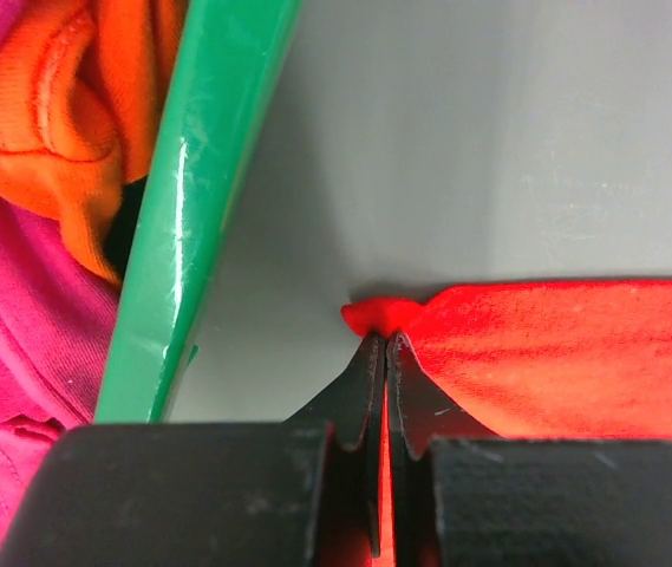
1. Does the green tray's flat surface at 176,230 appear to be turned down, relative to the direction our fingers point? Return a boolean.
False
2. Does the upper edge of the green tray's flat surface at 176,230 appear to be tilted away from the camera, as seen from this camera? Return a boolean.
False
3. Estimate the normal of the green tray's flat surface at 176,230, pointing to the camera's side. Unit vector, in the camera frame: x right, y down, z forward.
x=-0.06, y=0.50, z=-0.87
